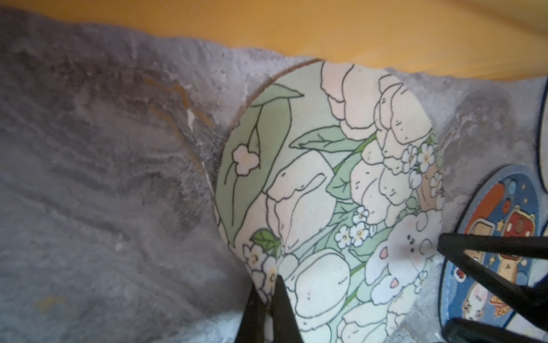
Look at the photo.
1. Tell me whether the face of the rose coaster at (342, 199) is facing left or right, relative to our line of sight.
Right
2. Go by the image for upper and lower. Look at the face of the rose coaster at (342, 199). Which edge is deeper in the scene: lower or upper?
Lower
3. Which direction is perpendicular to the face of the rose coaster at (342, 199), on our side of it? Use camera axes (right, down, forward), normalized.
x=0.38, y=0.14, z=-0.91
